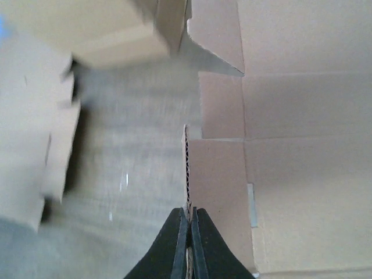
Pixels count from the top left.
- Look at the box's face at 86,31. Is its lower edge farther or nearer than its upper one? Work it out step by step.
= Normal (right, down, forward): [-0.04, 0.98, -0.17]
Result: farther
